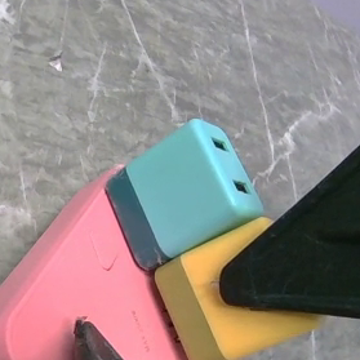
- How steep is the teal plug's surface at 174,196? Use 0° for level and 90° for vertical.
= 78 degrees
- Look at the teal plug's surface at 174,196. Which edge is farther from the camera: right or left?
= left
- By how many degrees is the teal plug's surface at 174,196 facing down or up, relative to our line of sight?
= 6 degrees up
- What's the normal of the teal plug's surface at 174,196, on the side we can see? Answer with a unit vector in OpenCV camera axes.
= [-0.45, -0.13, -0.88]
